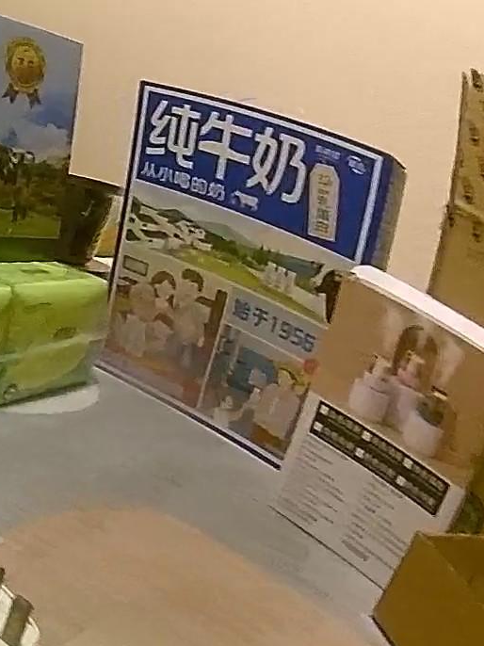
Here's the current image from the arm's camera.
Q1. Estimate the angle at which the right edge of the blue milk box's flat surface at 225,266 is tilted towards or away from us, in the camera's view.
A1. 23 degrees towards

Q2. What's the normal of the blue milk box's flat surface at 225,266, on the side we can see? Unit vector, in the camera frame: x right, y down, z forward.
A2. x=-0.37, y=0.05, z=-0.93

